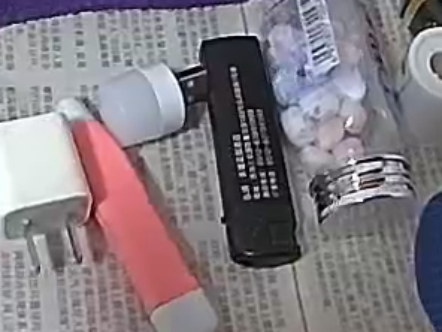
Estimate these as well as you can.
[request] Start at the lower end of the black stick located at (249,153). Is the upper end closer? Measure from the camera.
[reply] No
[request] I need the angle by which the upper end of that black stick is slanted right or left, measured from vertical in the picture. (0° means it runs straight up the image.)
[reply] Left by 10°
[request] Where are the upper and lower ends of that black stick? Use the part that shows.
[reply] (228,36) and (268,270)
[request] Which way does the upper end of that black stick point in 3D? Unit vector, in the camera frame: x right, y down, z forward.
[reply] (-0.14, -0.90, 0.41)
